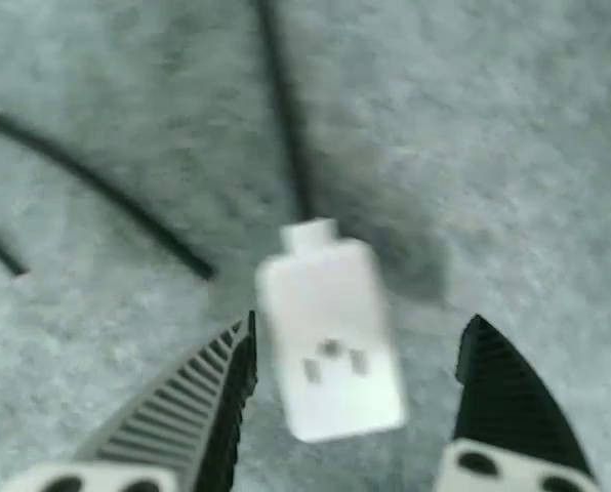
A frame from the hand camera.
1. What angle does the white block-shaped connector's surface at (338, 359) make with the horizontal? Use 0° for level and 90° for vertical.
4 deg
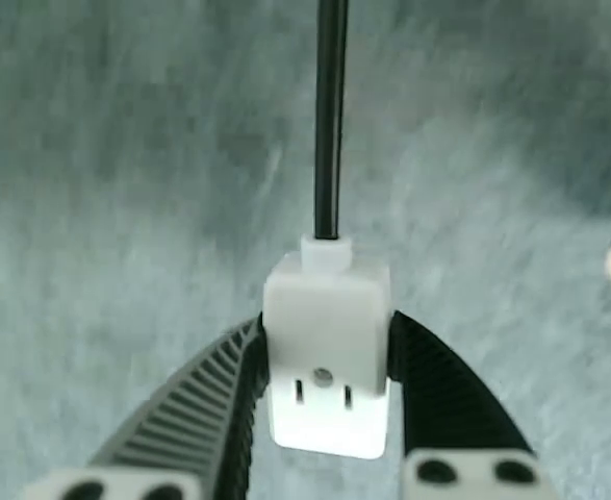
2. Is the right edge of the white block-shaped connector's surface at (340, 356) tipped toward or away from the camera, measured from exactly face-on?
toward
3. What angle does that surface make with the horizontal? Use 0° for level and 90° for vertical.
13 deg
